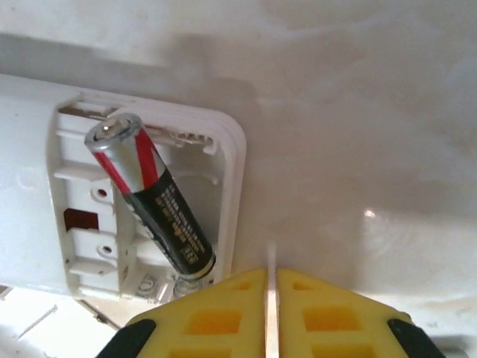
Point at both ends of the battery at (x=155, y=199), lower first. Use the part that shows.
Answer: (x=205, y=275) and (x=104, y=120)
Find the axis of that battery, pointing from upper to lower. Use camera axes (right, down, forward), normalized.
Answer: (0.35, 0.77, 0.54)
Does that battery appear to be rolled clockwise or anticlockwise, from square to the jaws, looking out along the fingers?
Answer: anticlockwise
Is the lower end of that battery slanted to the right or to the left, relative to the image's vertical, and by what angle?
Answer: 33 degrees to the right
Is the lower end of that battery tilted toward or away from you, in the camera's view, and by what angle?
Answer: 31 degrees away from me
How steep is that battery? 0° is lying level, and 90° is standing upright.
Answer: 10 degrees
